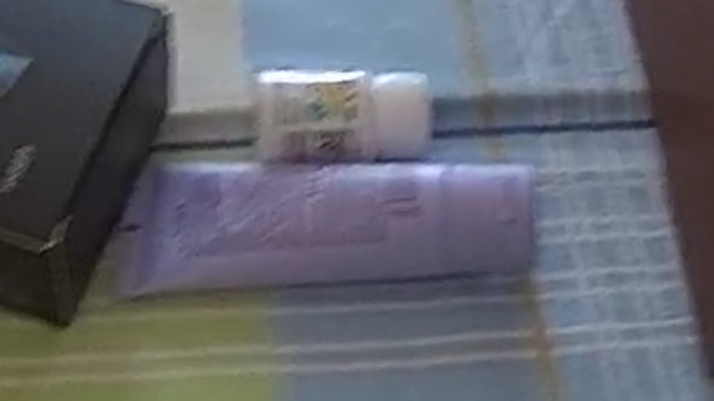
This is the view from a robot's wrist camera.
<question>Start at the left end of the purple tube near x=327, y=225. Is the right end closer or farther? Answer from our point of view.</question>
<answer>closer</answer>
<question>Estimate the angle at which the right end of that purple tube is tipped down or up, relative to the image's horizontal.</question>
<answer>up by 1°</answer>
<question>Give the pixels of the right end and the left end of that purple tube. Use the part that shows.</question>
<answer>x=534, y=221 and x=119, y=230</answer>
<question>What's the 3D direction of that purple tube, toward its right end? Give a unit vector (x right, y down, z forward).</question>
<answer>(0.99, -0.03, -0.15)</answer>
